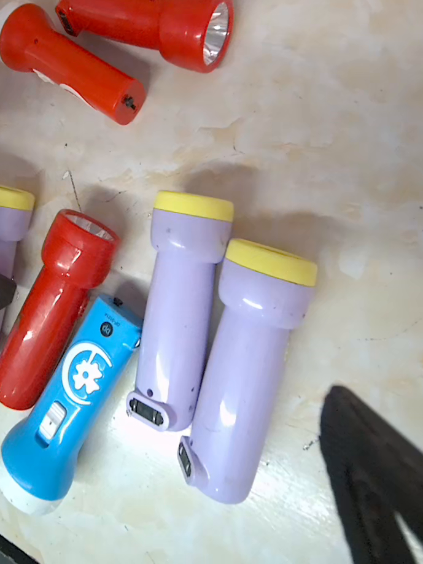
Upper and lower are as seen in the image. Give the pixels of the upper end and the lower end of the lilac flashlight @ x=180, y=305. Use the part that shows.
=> x=199, y=195 and x=159, y=429
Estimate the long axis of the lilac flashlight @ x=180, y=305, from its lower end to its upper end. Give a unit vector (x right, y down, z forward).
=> [0.20, -0.97, -0.15]
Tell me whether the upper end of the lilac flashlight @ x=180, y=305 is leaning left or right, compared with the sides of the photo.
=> Right.
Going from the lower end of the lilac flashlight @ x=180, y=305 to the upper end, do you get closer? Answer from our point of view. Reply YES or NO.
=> YES
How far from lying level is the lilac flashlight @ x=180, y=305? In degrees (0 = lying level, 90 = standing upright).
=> 4°.
